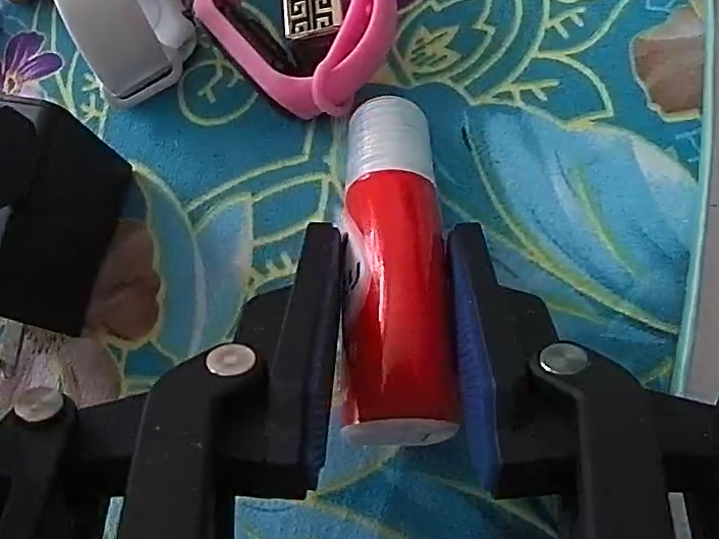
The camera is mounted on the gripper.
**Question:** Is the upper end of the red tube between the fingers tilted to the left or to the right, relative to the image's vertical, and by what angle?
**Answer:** 4 degrees to the left

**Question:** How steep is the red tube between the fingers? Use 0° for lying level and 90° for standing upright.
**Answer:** 14 degrees

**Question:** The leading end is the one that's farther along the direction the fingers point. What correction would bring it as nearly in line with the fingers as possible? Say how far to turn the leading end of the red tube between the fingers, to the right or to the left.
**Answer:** Turn it 3 degrees to the right

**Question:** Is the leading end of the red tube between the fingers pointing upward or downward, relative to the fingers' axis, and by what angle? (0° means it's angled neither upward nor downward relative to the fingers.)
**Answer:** 28 degrees upward

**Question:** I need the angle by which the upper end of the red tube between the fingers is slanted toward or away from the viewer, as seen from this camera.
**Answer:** 33 degrees away from the viewer

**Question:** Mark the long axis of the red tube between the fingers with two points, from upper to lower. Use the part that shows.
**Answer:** (383, 97) and (405, 445)

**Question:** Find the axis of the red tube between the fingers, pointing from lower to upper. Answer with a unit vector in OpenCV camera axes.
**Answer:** x=-0.02, y=-0.86, z=0.51

